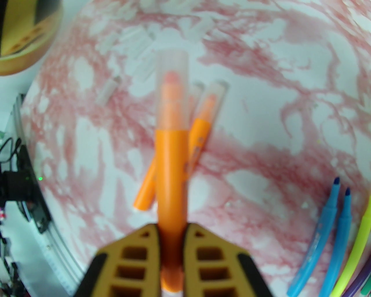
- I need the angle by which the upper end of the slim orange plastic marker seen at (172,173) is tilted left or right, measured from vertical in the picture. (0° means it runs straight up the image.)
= Right by 1 degree
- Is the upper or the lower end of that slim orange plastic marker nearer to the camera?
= Upper
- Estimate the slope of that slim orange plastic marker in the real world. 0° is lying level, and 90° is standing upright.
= 9 degrees
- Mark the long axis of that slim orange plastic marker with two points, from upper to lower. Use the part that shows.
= (174,49) and (170,292)
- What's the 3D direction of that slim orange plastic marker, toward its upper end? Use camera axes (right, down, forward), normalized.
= [0.02, -1.00, -0.07]
